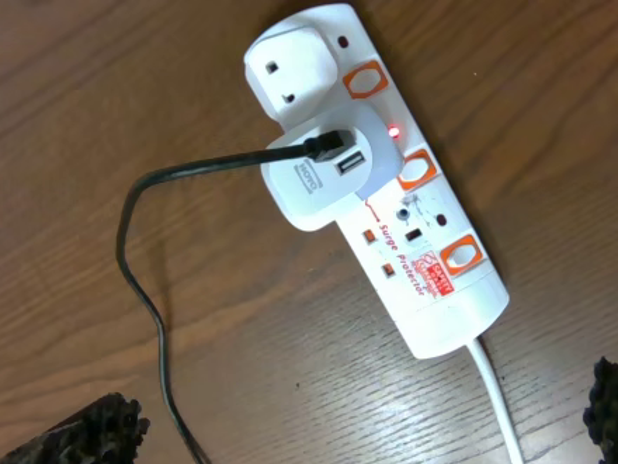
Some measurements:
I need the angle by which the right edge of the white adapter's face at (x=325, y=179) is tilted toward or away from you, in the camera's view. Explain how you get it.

Normal (right, down, forward): (-0.25, 0.22, -0.94)
Result: toward by 12 deg

